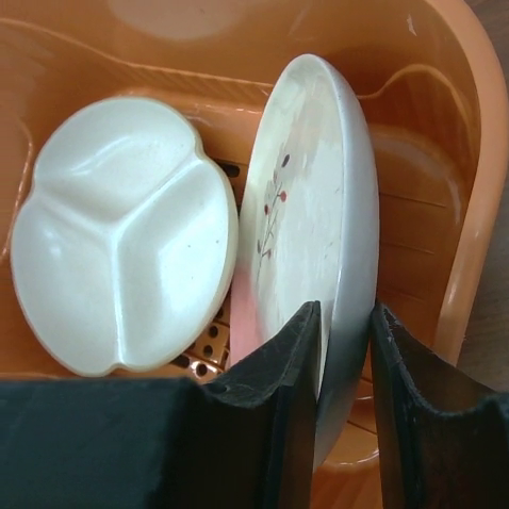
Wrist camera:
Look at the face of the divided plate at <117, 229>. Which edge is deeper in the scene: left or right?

left

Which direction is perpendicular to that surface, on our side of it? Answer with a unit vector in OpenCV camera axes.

[-0.48, -0.03, -0.88]

